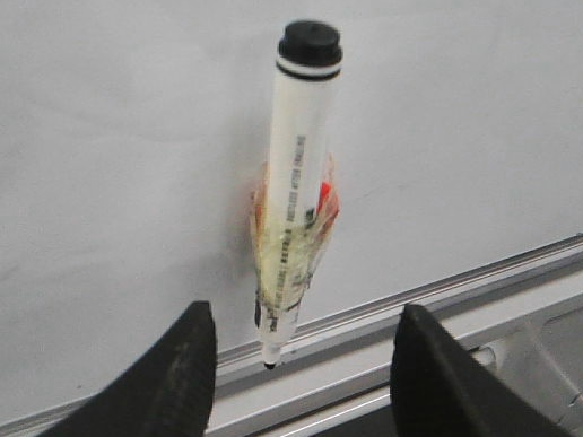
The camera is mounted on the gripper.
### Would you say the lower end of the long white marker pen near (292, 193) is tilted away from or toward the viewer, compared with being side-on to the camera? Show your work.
Ends: lower (270, 367); upper (314, 21)
Axis, upper to lower (right, down, forward): [-0.09, 0.73, 0.68]
Result: away from the viewer

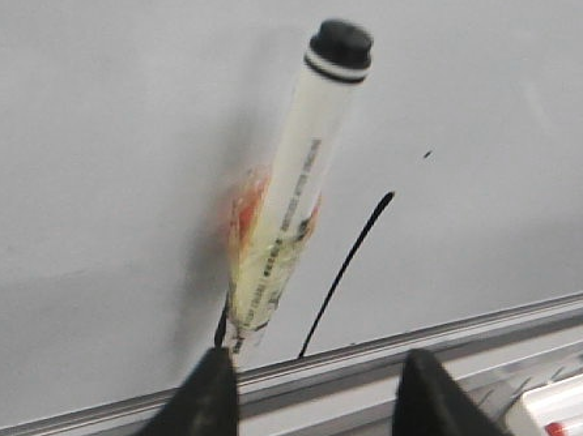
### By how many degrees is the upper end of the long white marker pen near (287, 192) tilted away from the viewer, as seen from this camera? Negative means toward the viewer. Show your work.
Ends: upper (346, 22); lower (229, 362)
Axis, lower to upper (right, down, forward): [0.27, -0.74, -0.62]
Result: -39

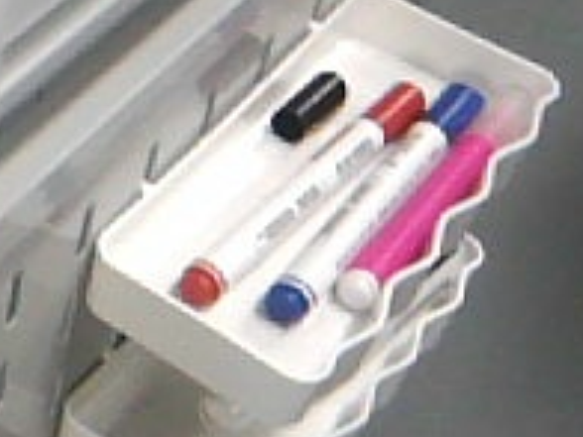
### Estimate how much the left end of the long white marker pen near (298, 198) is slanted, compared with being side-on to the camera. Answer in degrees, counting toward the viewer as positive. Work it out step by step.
Ends: left (184, 300); right (420, 90)
Axis, right to left (right, down, forward): [-0.54, 0.51, -0.68]
Result: 44

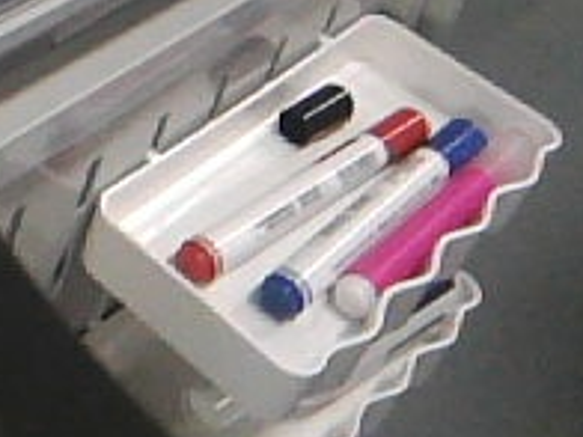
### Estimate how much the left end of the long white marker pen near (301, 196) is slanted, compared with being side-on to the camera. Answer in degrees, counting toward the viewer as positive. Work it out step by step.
Ends: left (180, 273); right (425, 118)
Axis, right to left (right, down, forward): [-0.58, 0.40, -0.70]
Result: 46

